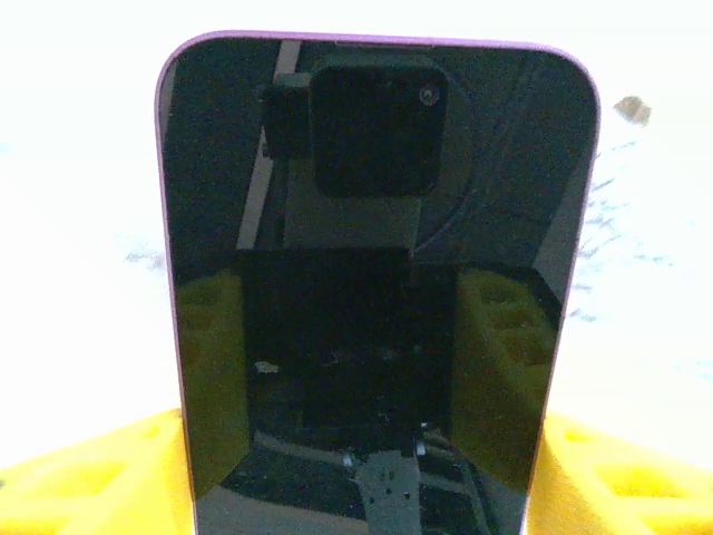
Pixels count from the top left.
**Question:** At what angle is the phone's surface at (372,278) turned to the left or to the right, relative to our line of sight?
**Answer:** 5 deg right

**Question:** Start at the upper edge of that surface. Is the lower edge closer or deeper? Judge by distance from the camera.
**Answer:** deeper

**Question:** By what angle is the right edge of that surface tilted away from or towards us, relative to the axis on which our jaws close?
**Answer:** 4 deg away

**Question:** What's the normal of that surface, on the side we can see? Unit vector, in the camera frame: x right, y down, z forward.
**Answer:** [0.05, 0.30, -0.95]

